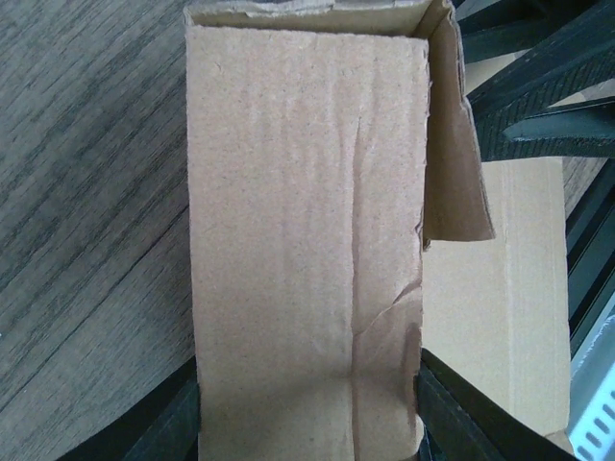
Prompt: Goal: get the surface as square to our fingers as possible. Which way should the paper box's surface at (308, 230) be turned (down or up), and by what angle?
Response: Turn it 23° down

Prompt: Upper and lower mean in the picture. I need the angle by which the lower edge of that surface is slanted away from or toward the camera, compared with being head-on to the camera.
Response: 2° away

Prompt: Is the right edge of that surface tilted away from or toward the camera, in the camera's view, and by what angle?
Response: 8° away

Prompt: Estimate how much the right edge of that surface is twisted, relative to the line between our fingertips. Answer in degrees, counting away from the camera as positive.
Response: 9

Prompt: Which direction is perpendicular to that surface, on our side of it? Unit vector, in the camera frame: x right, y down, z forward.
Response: (0.13, 0.03, -0.99)

